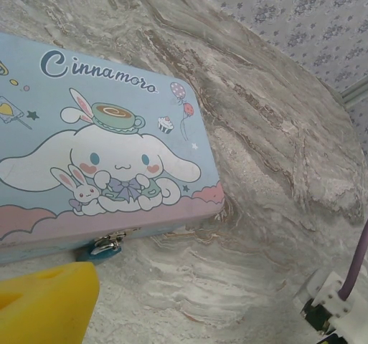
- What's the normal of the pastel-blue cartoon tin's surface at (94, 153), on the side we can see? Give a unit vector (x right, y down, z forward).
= x=0.54, y=-0.38, z=-0.75
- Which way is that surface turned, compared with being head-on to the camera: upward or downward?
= Up
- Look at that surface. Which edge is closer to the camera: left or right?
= Left
